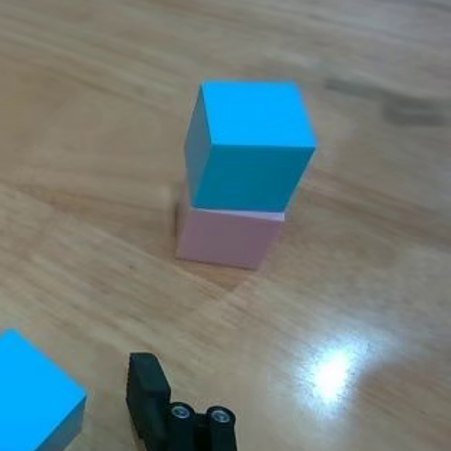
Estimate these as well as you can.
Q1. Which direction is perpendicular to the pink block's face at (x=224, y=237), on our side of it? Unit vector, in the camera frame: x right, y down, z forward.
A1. (0.00, 0.78, -0.62)

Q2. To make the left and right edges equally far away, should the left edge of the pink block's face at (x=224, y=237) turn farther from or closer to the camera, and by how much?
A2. 0°

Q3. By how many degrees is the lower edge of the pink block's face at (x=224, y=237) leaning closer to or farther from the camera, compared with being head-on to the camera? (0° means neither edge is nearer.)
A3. 53° farther

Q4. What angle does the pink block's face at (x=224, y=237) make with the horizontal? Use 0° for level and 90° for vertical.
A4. 89°

